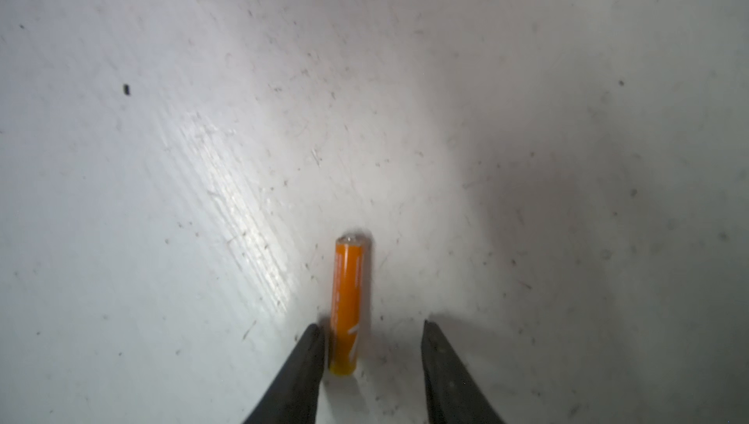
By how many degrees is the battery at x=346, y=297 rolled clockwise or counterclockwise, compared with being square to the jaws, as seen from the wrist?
clockwise by 5°
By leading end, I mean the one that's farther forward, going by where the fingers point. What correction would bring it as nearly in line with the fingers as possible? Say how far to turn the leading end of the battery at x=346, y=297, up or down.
turn it down by 65°
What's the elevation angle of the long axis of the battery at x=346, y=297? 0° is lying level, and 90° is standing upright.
0°
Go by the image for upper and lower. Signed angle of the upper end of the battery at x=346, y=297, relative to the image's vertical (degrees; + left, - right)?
-4
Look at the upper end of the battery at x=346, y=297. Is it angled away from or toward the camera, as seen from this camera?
toward
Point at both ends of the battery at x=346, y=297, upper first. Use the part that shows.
x=351, y=232 and x=340, y=375
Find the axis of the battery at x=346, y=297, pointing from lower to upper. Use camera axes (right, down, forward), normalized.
[0.08, -0.99, -0.13]
